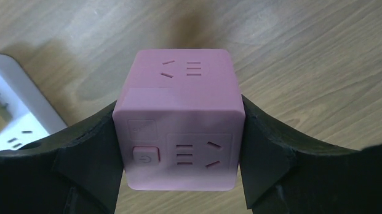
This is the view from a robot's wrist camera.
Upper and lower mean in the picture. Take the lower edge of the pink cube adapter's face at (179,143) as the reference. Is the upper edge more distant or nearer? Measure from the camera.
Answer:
nearer
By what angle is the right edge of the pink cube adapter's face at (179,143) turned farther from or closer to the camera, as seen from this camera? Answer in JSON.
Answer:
{"direction": "closer", "degrees": 5}
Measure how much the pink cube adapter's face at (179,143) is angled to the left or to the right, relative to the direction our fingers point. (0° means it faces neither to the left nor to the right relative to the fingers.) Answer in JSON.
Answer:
{"direction": "left", "degrees": 1}
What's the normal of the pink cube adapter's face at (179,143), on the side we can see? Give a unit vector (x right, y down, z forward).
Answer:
(-0.02, 0.56, -0.83)
